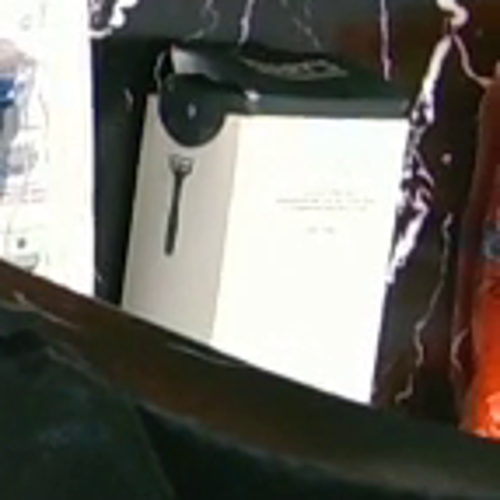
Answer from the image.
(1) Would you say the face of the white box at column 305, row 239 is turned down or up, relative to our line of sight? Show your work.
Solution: Normal (right, down, forward): x=0.70, y=0.25, z=-0.67
Result: down
